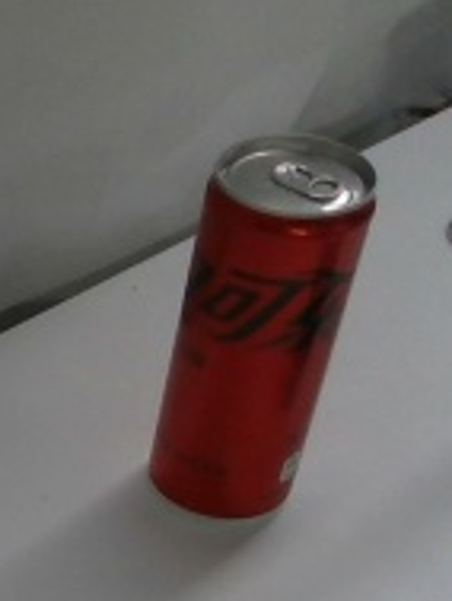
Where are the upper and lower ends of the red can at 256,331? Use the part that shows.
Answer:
308,136 and 208,514
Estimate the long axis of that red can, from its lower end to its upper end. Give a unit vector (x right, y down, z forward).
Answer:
[0.16, -0.83, -0.53]
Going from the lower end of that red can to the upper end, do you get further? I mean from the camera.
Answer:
nope
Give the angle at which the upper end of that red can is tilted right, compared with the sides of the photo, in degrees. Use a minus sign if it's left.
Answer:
15
